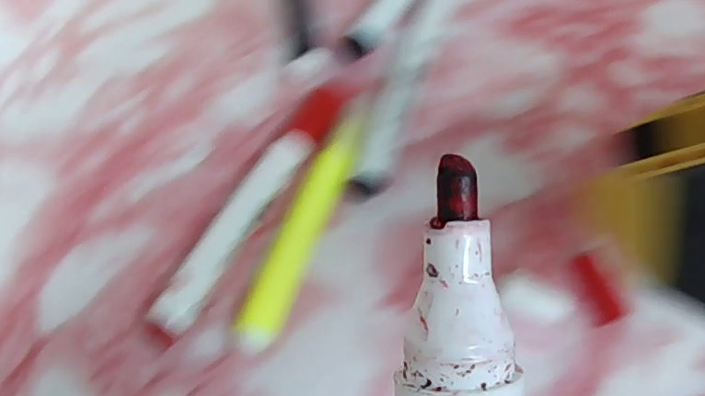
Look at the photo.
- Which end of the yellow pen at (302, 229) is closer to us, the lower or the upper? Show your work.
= Ends: upper (360, 109); lower (249, 351)
Axis, lower to upper (right, down, forward): (0.36, -0.81, 0.47)
Result: the lower end
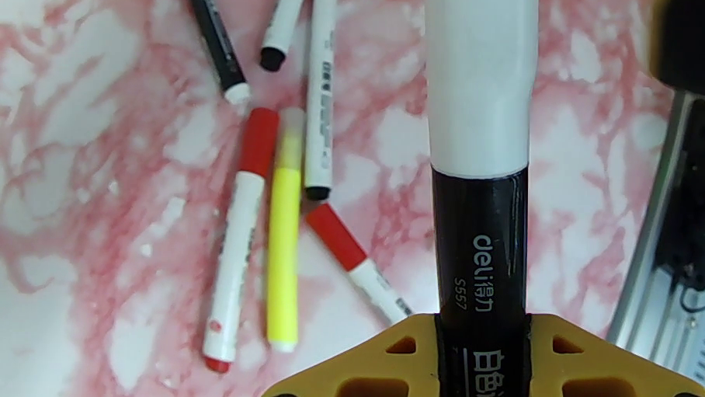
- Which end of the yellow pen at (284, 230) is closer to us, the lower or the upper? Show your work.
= Ends: upper (294, 107); lower (282, 351)
Axis, lower to upper (right, down, forward): (0.04, -0.97, 0.24)
Result: the lower end
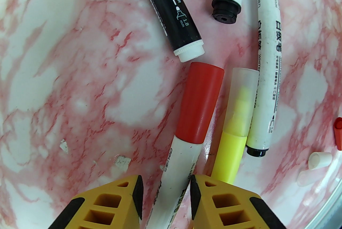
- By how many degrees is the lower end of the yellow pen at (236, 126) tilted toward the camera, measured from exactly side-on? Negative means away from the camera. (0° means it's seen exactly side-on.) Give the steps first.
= Ends: lower (221, 181); upper (246, 68)
Axis, upper to lower (right, down, forward): (-0.17, 0.97, 0.15)
Result: -10
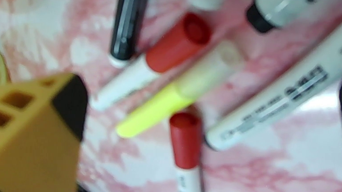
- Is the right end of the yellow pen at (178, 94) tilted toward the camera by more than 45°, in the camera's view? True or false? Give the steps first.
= Ends: right (239, 49); left (117, 133)
Axis, left to right (right, down, forward): (0.49, -0.37, -0.79)
Result: true
